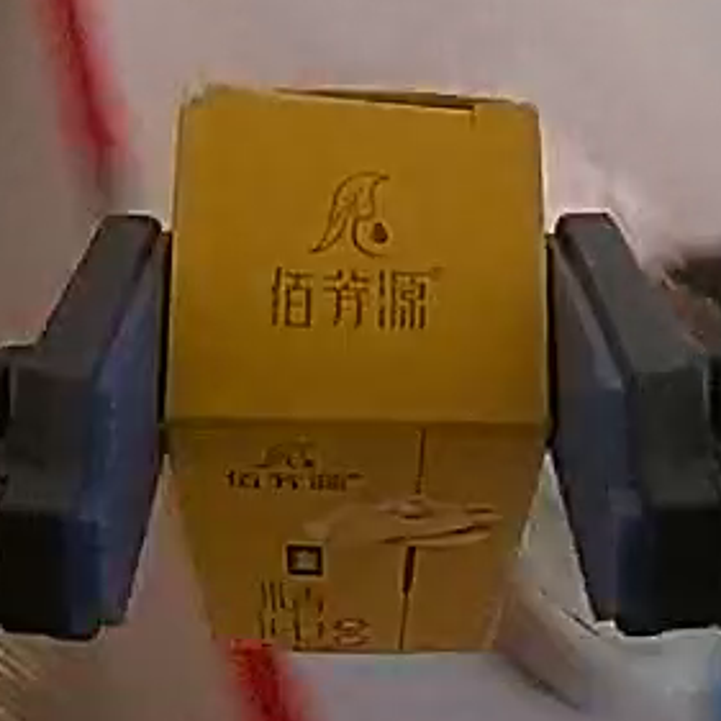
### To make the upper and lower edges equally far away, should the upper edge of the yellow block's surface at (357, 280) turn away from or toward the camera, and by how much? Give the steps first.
Normal (right, down, forward): x=0.09, y=-0.38, z=-0.92
Result: Turn it toward the camera by 25°.

